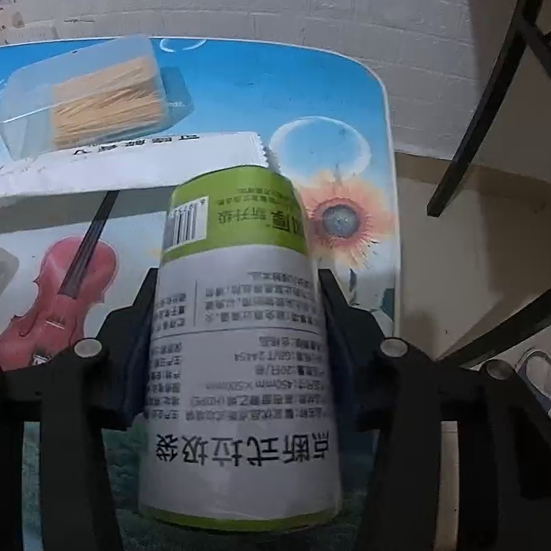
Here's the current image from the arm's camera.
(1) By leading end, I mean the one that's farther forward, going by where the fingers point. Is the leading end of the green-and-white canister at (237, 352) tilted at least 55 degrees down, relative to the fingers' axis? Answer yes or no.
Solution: No.
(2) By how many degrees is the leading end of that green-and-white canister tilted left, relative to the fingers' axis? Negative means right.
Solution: 5
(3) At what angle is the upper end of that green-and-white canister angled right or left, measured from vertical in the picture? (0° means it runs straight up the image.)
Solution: 4 degrees left.
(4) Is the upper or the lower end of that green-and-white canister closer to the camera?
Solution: Lower.
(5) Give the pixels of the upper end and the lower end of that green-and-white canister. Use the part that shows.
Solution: (225, 167) and (252, 532)
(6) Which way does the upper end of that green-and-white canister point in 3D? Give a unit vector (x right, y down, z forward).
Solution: x=-0.12, y=-0.89, z=0.43
